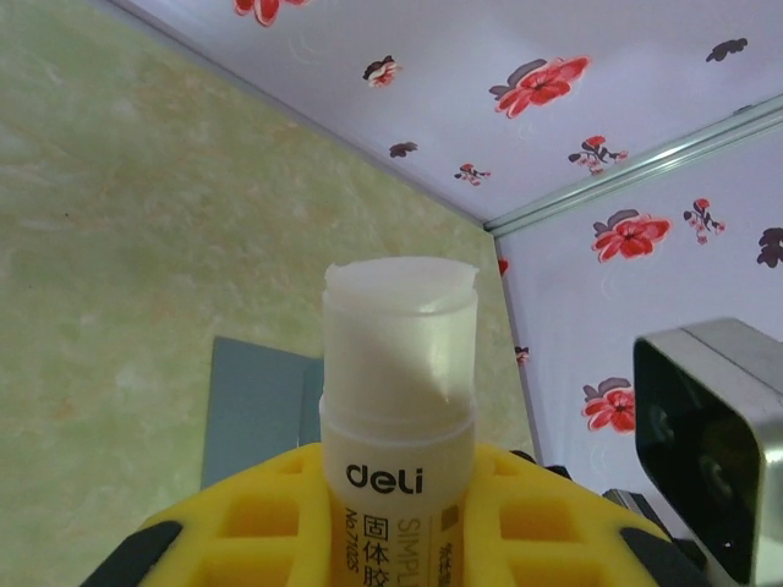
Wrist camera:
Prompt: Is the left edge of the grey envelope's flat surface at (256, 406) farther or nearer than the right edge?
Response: Nearer.

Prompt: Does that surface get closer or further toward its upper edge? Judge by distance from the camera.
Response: Further.

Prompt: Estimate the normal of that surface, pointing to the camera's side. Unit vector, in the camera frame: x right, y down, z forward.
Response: [0.75, -0.30, -0.59]

